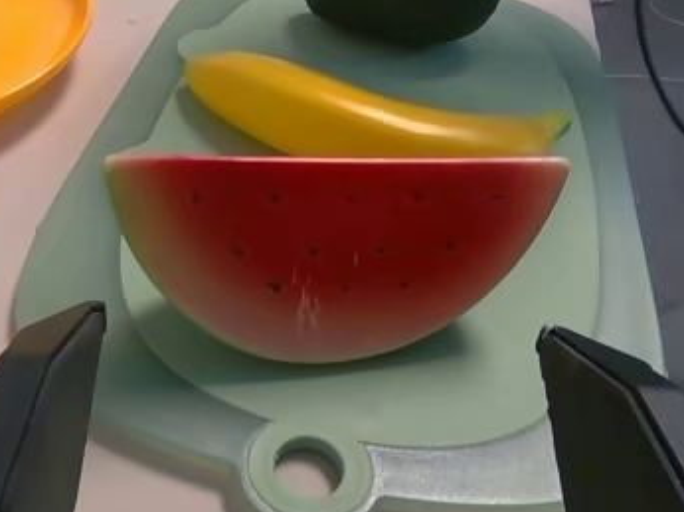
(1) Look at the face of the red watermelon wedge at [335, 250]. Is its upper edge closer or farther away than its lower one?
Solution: Closer
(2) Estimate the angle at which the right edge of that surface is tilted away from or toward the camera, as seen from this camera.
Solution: Away by 17°
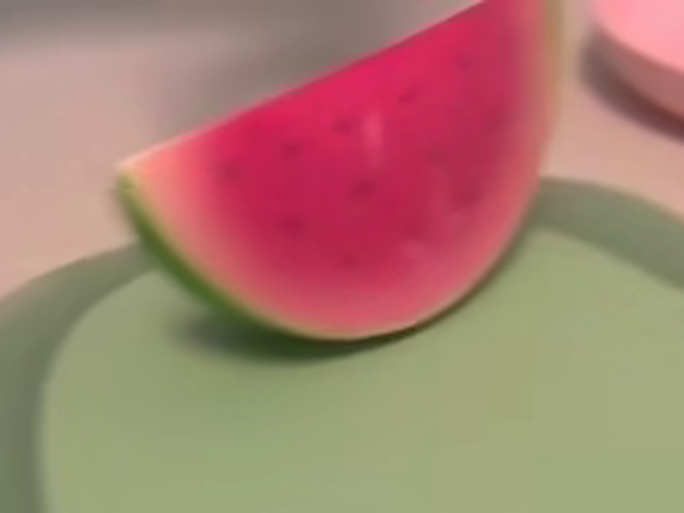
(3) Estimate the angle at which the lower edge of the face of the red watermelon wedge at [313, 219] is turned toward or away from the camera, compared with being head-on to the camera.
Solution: Away by 4°
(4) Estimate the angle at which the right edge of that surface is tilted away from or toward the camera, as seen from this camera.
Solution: Away by 28°
